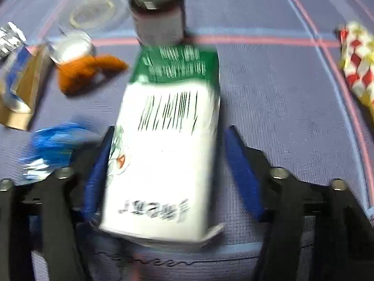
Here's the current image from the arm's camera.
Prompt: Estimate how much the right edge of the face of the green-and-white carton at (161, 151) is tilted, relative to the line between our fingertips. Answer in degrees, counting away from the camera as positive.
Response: -5

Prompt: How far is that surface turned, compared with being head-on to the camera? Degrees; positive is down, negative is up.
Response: -18

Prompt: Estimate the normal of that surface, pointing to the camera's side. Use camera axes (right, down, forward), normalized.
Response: [-0.03, -0.35, -0.94]

